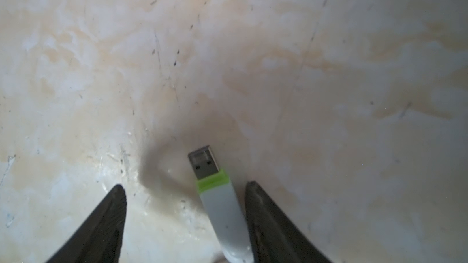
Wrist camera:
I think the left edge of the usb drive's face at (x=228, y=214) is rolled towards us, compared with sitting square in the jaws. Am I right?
no
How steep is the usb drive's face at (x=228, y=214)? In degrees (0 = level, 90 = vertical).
8 deg
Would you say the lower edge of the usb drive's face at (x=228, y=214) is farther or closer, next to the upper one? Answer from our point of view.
farther
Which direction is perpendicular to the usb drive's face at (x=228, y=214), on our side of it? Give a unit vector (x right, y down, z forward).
x=0.04, y=0.13, z=-0.99
